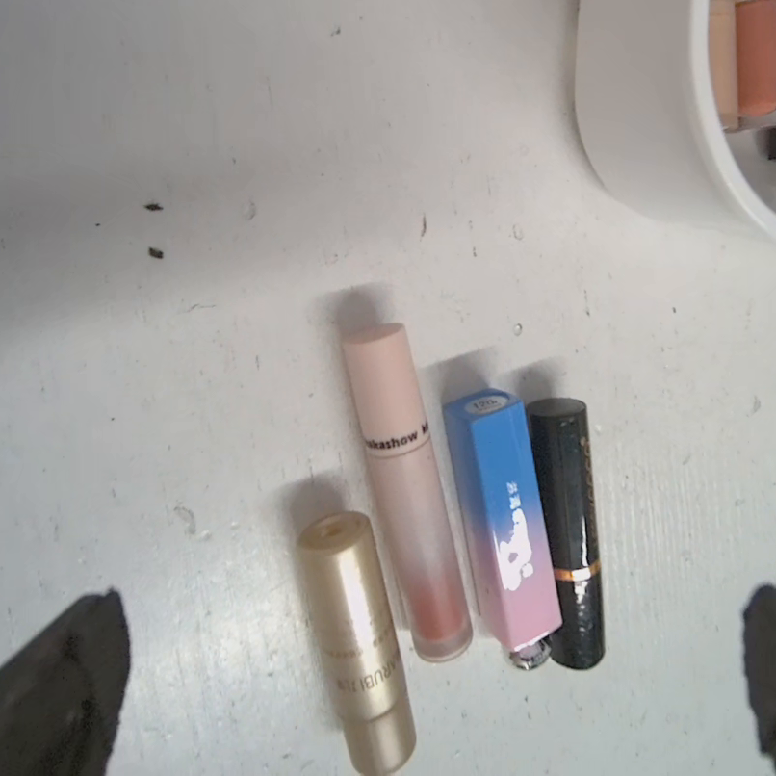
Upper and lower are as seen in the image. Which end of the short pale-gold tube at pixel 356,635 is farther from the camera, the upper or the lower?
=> the lower end
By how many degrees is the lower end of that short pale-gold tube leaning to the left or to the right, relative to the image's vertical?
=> to the right by 13 degrees
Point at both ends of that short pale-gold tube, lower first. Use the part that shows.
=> 388,774 and 330,515
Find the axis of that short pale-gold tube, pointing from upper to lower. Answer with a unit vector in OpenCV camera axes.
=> (0.21, 0.94, 0.28)
